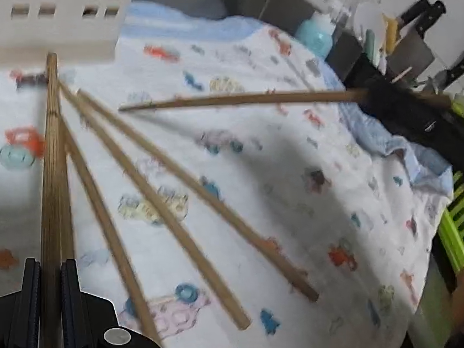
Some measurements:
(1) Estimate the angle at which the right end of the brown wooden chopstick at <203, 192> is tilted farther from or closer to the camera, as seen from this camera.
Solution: 3° farther.
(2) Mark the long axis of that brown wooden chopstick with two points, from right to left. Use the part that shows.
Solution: <316, 300> and <77, 93>
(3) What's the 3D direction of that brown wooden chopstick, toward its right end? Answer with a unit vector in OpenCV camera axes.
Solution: (0.77, 0.63, 0.07)
